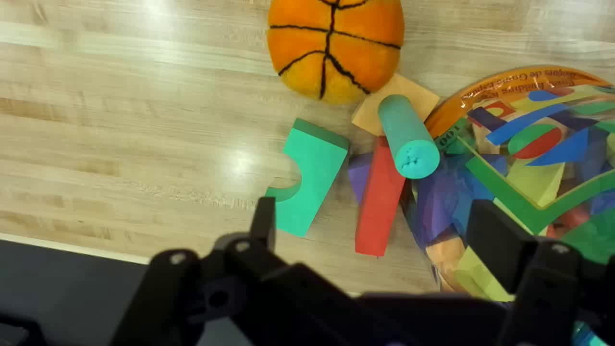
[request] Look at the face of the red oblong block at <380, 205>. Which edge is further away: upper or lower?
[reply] the lower edge
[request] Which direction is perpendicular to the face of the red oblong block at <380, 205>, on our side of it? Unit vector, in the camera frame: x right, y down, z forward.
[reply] [-0.16, 0.43, -0.89]
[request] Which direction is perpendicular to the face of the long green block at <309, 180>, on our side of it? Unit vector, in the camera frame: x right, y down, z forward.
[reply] [-0.09, 0.44, -0.89]
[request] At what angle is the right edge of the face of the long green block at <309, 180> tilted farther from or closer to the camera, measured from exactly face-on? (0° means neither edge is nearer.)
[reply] 6 deg closer to the camera
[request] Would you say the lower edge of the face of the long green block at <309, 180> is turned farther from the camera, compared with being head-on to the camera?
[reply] yes
